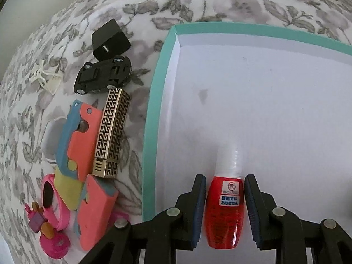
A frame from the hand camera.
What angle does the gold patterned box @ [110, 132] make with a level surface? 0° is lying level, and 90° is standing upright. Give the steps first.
Ends: upper [122, 88]; lower [103, 177]
Axis, lower to upper (right, down, forward): [0.16, -0.96, 0.22]
Up: [-0.25, -0.23, -0.94]
Result: 2 degrees.

